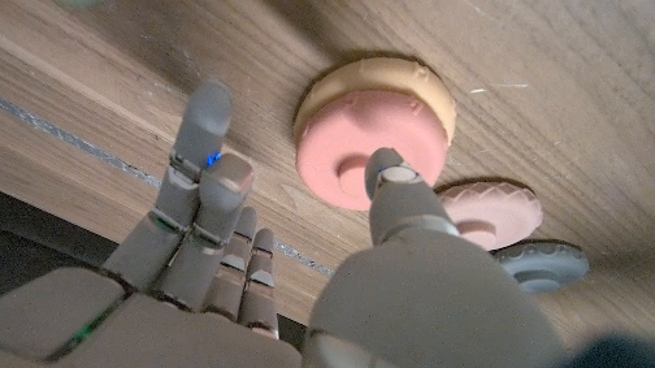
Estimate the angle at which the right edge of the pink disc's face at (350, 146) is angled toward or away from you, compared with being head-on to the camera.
7 deg toward me
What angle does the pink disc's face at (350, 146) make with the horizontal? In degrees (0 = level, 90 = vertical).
4 deg
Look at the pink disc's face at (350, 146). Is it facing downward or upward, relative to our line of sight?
downward
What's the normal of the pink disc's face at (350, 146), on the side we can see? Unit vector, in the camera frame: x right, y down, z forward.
x=-0.14, y=0.74, z=-0.66
